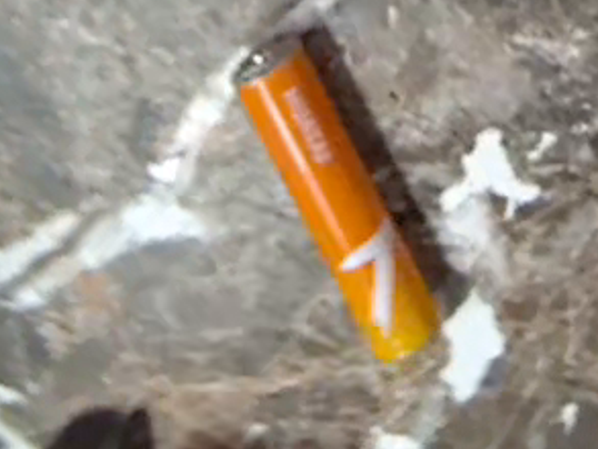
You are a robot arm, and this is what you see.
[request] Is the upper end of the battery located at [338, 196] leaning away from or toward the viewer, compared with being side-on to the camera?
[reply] Toward the viewer
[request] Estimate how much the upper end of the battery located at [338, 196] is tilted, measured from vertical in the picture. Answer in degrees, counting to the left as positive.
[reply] 27
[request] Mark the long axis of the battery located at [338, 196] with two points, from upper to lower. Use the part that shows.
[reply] [262, 48] and [417, 352]
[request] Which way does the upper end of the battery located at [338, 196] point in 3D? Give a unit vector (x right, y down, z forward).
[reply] (-0.48, -0.80, -0.36)
